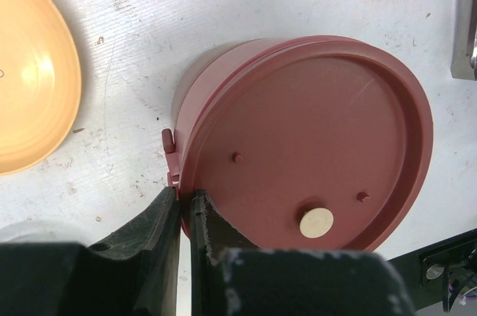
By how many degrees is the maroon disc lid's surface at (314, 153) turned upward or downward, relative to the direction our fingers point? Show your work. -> Normal (right, down, forward): [0.32, 0.38, -0.87]
Fingers: [-0.08, -0.77, 0.64]
Result: 27° up
